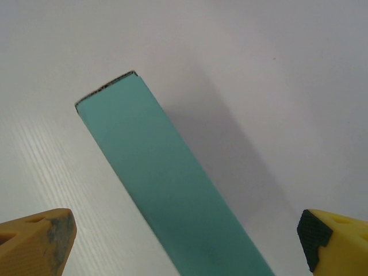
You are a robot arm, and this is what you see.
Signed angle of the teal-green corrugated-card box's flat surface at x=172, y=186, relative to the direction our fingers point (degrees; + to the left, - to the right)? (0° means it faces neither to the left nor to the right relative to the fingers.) -5
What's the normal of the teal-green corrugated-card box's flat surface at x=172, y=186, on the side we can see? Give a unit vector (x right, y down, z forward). x=0.06, y=-0.14, z=-0.99
